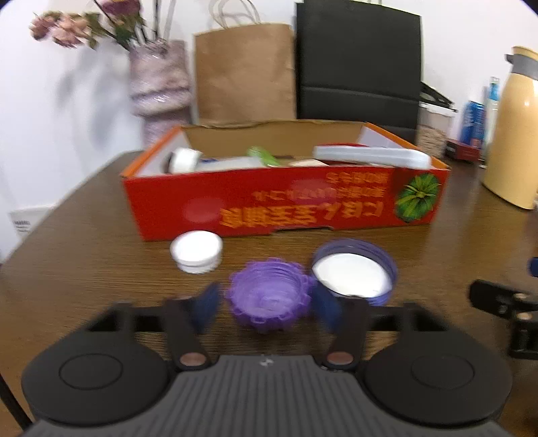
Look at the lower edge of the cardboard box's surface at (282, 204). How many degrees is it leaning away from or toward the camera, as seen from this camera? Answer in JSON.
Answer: {"direction": "away", "degrees": 32}
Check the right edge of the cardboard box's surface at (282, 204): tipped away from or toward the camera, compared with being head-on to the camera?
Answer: Away
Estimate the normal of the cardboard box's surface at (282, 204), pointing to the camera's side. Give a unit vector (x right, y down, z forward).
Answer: [0.09, 0.58, -0.81]
